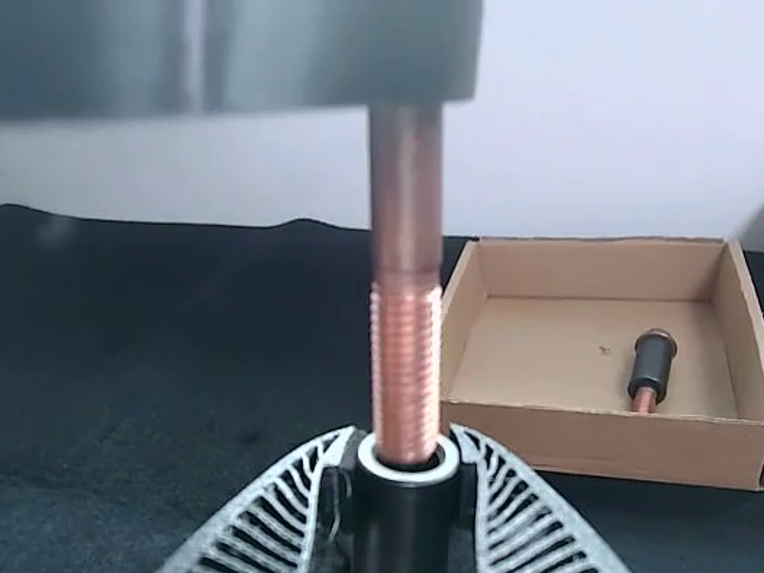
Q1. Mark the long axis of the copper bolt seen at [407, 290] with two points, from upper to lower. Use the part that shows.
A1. [410, 106] and [405, 466]

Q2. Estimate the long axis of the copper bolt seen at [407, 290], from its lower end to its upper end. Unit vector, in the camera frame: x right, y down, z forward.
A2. (0.00, -0.95, -0.30)

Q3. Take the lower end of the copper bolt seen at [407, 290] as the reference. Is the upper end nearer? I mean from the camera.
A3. Yep.

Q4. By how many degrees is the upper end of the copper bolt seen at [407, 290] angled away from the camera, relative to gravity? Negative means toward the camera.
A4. 12

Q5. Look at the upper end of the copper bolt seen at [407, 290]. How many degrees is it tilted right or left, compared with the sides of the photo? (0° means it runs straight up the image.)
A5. 1° right.

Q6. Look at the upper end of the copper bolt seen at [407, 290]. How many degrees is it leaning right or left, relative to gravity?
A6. 9° right.

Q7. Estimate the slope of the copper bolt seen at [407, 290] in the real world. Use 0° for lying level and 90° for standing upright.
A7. 75°.

